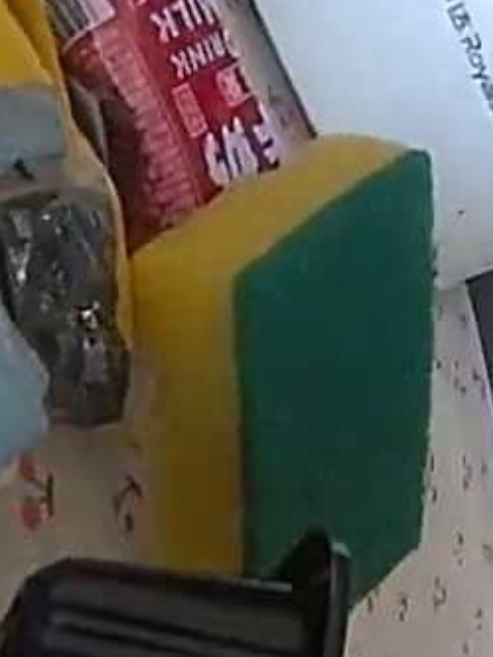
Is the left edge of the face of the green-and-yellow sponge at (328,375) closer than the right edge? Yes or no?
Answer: Yes
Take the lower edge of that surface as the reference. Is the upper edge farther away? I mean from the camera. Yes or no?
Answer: No
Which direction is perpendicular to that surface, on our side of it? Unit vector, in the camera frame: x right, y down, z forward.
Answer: (0.74, 0.27, -0.62)
